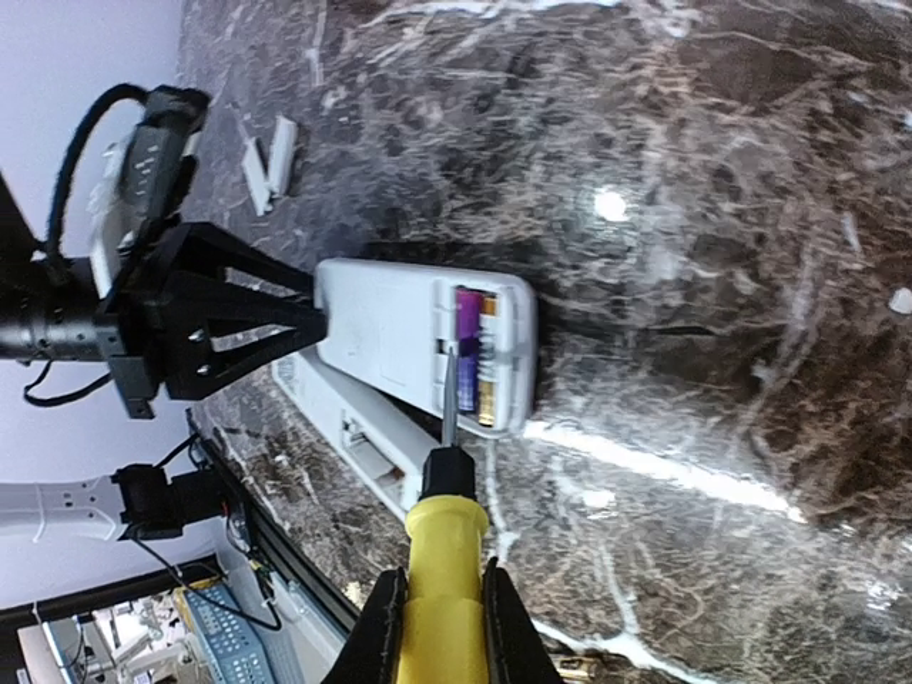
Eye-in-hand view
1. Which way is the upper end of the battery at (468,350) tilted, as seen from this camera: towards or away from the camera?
Towards.
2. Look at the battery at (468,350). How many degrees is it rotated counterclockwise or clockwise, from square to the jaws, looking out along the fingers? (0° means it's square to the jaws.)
1 degree clockwise.
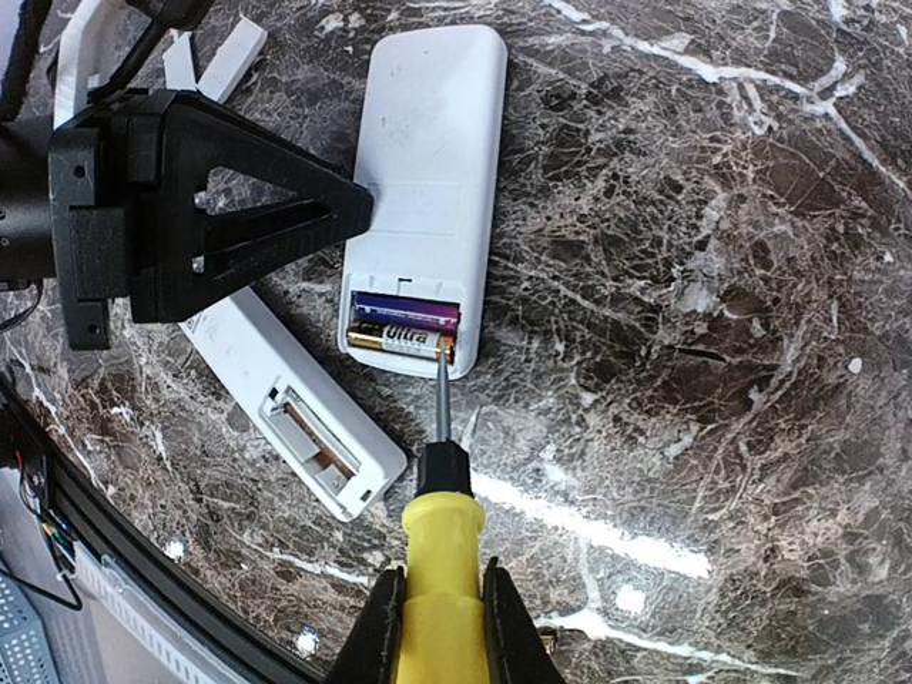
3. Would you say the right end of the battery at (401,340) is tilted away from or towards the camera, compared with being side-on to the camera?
Towards.
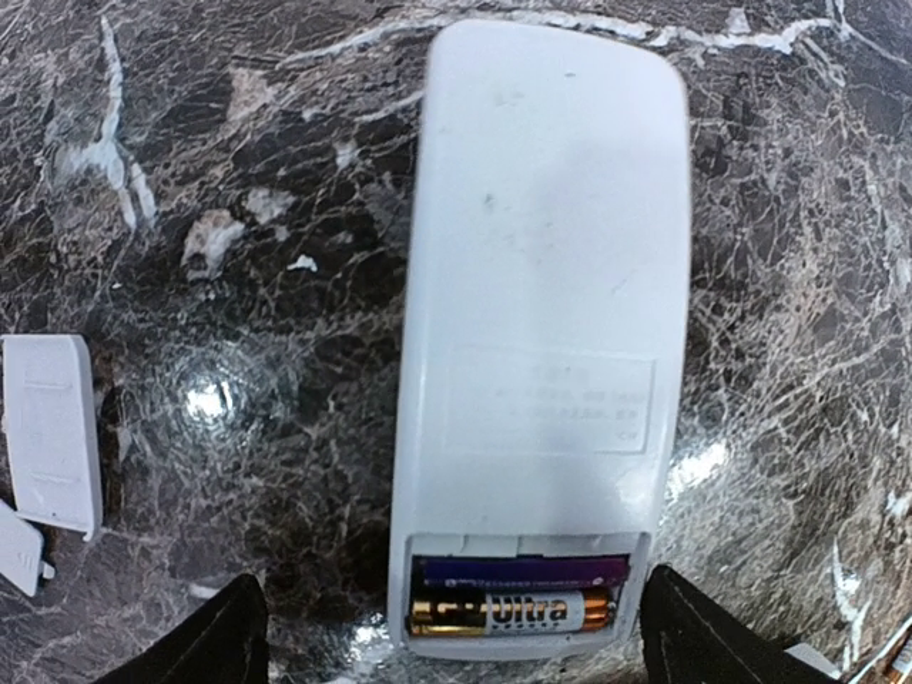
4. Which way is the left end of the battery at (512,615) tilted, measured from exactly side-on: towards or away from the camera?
Towards.
